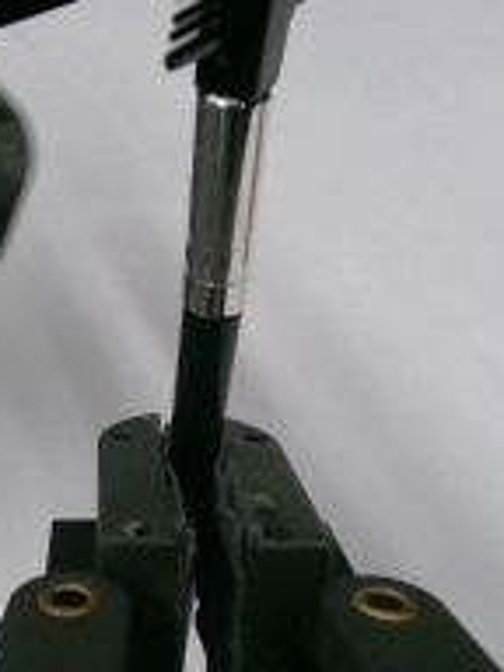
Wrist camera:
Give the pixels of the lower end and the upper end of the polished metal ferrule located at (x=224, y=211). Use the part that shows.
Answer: (x=212, y=317) and (x=237, y=98)
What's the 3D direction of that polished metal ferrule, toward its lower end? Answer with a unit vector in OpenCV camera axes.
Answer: [-0.12, 0.85, 0.51]
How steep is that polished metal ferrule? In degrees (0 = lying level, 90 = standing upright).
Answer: 71°.
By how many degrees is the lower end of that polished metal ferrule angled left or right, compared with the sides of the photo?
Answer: Left by 7°.
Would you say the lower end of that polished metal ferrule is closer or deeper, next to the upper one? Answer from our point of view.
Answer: Deeper.
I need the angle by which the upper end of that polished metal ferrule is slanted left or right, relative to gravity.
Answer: Right by 12°.
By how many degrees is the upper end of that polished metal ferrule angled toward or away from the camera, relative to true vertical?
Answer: Away by 14°.
